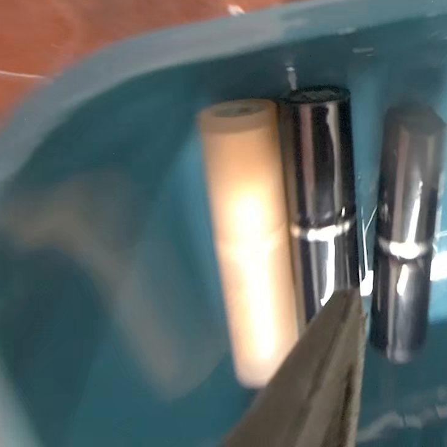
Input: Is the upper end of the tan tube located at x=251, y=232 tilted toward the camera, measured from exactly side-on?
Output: Yep
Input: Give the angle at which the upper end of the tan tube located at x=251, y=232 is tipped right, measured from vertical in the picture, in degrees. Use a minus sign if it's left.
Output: -7
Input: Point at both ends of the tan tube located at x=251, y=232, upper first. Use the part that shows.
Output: x=235, y=101 and x=269, y=382
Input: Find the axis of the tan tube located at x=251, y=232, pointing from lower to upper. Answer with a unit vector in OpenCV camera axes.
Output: x=-0.18, y=-0.87, z=-0.46
